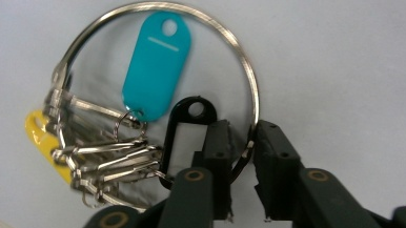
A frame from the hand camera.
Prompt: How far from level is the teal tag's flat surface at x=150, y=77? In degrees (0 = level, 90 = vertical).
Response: 4°

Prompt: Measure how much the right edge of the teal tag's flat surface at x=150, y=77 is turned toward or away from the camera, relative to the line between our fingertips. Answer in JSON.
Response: {"direction": "toward", "degrees": 2}

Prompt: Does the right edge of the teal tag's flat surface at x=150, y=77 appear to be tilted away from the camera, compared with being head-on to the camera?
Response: No

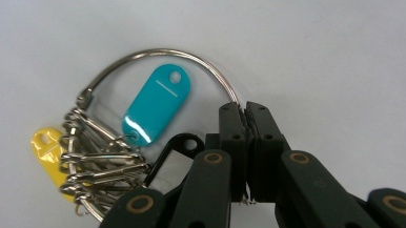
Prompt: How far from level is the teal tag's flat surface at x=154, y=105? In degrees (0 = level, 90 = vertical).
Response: 8°

